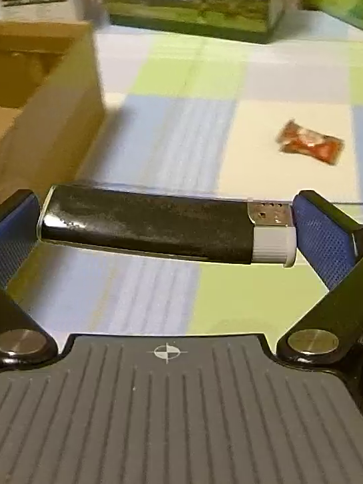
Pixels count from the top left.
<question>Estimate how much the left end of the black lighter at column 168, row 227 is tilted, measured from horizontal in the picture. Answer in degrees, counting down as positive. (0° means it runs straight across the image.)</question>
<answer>-5</answer>
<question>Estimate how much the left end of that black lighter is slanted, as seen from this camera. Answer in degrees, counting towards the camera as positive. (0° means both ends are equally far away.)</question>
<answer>-2</answer>
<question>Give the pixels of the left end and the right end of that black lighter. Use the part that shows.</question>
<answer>column 39, row 212 and column 298, row 236</answer>
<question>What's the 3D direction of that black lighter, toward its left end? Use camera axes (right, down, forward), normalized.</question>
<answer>(-1.00, -0.09, 0.01)</answer>
